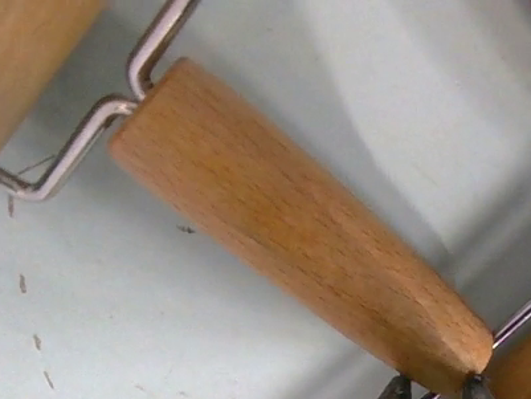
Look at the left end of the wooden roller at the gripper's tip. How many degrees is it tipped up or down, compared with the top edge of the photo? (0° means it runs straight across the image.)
up by 38°

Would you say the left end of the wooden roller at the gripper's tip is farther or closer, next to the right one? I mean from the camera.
closer

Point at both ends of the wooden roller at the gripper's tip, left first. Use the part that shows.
(140,103) and (479,372)

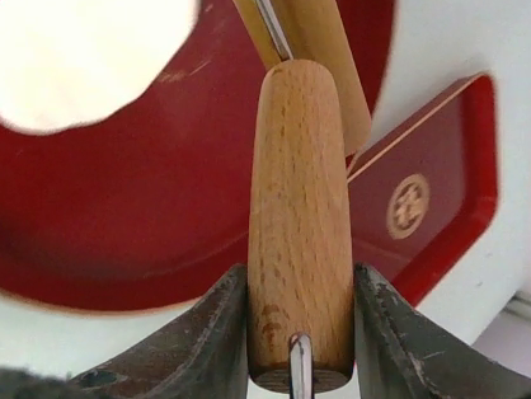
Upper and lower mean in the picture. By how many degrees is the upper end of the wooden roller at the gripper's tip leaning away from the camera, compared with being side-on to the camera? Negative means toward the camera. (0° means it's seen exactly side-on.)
33

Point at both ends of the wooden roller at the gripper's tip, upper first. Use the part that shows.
(291,60) and (304,391)

